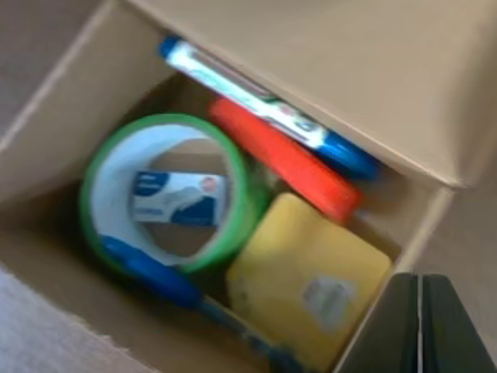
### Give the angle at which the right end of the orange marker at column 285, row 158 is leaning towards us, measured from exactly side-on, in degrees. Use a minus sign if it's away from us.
7

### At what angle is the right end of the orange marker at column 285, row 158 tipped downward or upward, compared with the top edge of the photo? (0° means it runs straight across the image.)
38 degrees downward.

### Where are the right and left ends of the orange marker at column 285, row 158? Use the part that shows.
column 354, row 210 and column 214, row 103

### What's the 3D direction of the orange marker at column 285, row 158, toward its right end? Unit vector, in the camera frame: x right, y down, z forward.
[0.77, 0.62, -0.14]

